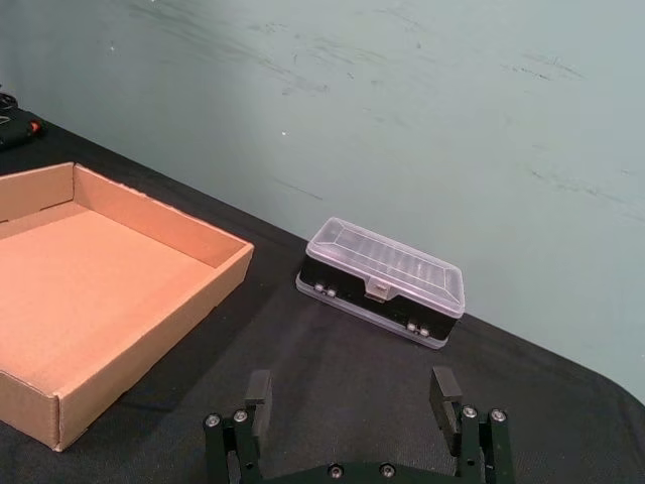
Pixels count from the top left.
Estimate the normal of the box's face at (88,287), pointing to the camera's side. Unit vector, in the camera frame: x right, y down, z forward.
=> (0.31, -0.84, -0.45)
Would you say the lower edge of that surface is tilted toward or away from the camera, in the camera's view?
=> Toward the camera.
